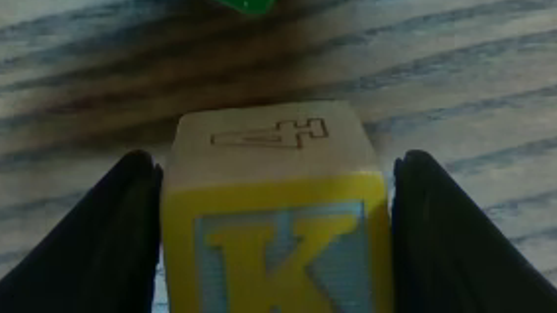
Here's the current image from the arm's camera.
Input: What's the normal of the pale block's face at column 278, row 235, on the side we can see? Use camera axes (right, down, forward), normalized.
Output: (0.05, 0.33, -0.94)
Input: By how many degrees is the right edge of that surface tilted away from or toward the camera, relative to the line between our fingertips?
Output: Away by 2 deg.
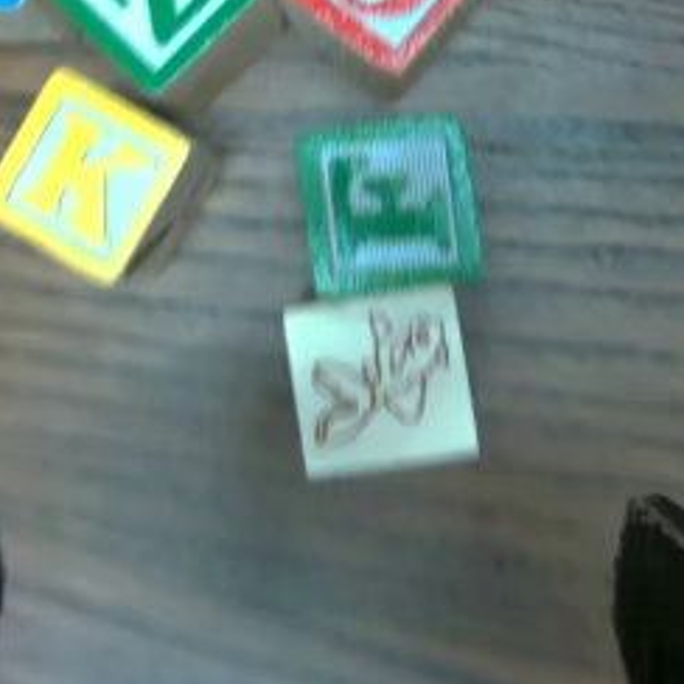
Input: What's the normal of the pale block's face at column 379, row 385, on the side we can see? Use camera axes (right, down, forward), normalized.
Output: (-0.06, 0.14, -0.99)
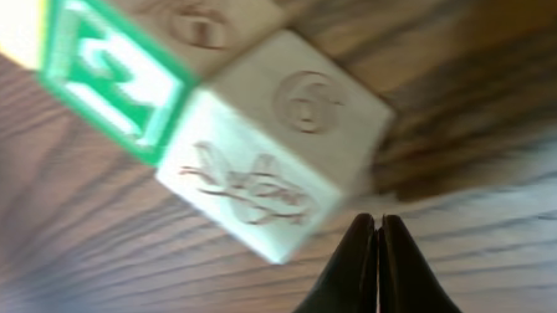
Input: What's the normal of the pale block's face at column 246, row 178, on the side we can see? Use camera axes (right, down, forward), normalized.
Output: (-0.41, 0.48, -0.78)
